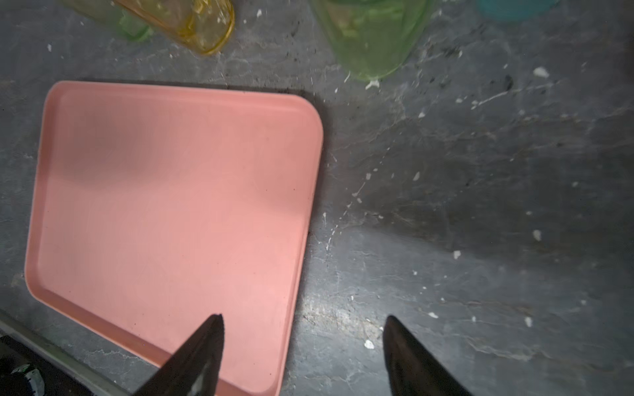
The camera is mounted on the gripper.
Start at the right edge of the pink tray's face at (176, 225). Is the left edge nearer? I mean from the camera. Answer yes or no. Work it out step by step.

Normal (right, down, forward): x=-0.24, y=-0.01, z=-0.97
Result: no

